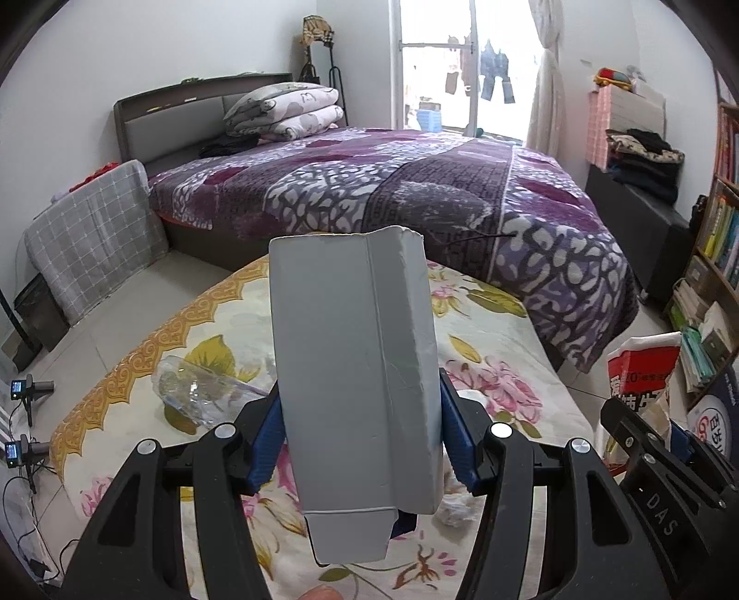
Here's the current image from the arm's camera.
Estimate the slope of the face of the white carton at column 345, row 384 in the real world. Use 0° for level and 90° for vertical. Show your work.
Normal (right, down, forward): x=0.01, y=-0.18, z=-0.98
Up: x=-0.01, y=-0.77, z=-0.64
Result: 40°
